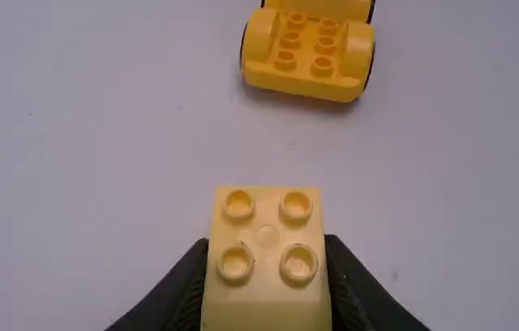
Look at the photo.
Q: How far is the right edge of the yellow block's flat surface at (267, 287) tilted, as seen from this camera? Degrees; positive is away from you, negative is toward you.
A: 0
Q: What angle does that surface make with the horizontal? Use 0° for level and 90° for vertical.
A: 5 deg.
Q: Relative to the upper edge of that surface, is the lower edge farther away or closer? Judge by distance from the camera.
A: Closer.
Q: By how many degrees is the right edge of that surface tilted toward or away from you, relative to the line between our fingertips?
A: 0 deg.
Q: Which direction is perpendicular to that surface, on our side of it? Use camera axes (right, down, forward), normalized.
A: [-0.02, -0.50, -0.86]
